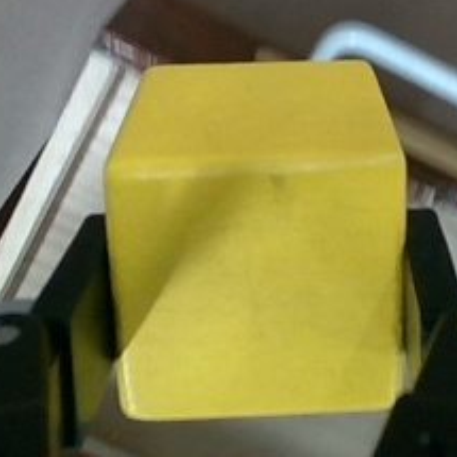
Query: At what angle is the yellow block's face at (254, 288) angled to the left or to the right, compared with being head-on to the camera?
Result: 2 degrees left
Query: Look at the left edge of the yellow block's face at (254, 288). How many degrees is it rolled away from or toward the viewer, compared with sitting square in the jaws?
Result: 2 degrees toward
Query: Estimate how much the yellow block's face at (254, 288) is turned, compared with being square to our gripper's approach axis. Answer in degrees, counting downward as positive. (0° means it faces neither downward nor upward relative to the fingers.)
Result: 3
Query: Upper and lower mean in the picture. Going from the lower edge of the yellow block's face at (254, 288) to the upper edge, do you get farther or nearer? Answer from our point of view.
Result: nearer
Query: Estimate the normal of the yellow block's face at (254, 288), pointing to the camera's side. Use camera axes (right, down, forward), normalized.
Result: [-0.05, 0.47, -0.88]
